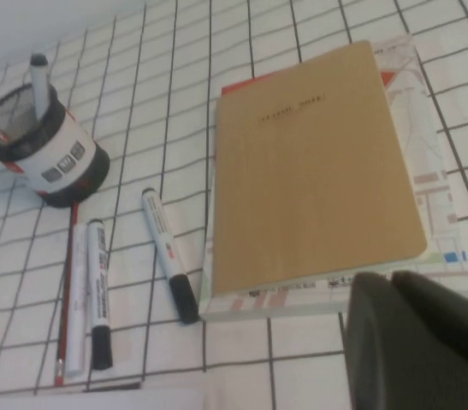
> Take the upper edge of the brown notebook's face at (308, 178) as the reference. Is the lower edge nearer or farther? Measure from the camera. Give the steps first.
Normal (right, down, forward): x=-0.41, y=-0.54, z=-0.74
Result: Nearer.
